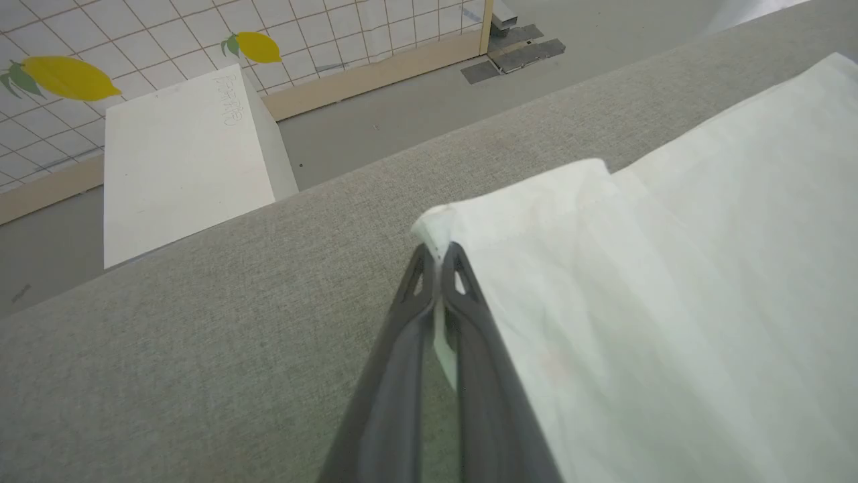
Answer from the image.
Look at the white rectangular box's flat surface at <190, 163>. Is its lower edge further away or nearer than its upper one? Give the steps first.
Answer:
Normal (right, down, forward): [-0.01, -0.39, -0.92]
Result: Nearer.
